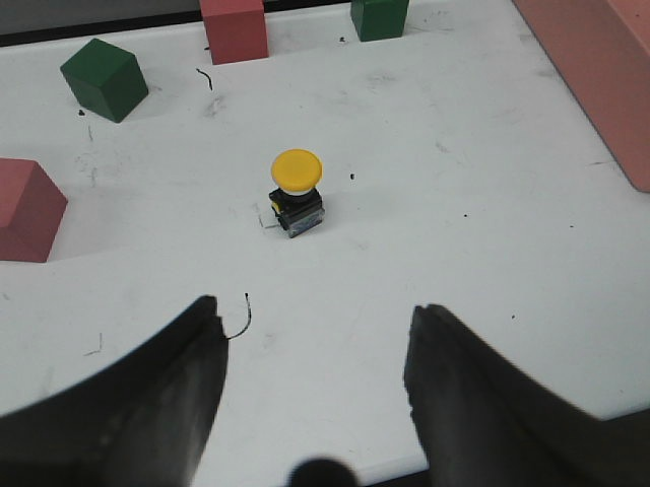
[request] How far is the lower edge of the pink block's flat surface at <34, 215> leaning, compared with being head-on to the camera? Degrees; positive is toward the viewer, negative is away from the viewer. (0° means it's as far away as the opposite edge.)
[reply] -7
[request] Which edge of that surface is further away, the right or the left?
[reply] Right
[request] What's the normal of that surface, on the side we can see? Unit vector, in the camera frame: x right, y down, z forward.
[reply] x=1.00, y=0.06, z=0.00
